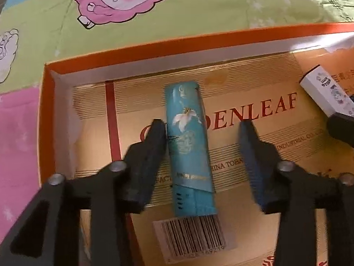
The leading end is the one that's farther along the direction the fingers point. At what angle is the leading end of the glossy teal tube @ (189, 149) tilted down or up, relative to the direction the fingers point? Up by 40°.
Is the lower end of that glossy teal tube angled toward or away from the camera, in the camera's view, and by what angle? Toward the camera by 15°.
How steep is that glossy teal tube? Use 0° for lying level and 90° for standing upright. 3°.
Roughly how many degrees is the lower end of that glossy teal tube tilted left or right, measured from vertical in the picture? Right by 6°.
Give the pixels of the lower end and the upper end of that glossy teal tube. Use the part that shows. (196, 216) and (183, 81)
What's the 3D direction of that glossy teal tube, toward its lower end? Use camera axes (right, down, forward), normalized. [0.06, 0.95, -0.32]
